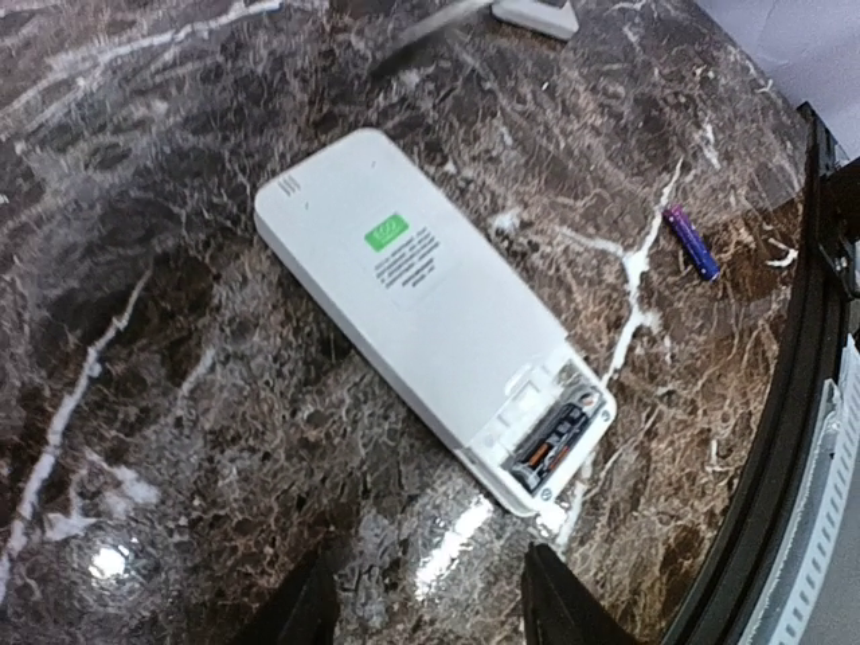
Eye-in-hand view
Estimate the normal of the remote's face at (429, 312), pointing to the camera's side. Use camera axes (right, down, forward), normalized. [0.32, -0.26, -0.91]
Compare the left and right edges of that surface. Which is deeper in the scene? Right.
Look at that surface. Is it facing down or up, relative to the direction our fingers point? Up.
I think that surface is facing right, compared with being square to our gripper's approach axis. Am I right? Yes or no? Yes.
